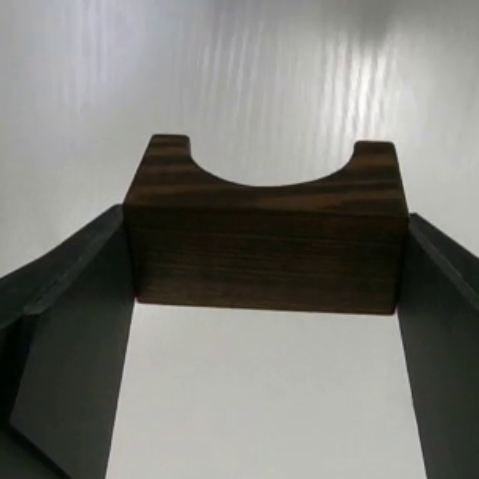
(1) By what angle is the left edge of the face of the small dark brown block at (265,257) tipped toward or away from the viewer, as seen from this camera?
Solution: 6 deg away from the viewer
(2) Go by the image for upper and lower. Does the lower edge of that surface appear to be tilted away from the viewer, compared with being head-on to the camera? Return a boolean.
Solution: true
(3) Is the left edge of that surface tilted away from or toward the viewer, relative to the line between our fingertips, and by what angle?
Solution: 4 deg away from the viewer
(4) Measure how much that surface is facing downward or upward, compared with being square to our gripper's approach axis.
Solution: 19 deg upward
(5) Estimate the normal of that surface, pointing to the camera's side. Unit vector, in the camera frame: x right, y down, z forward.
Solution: [-0.11, 0.62, -0.77]
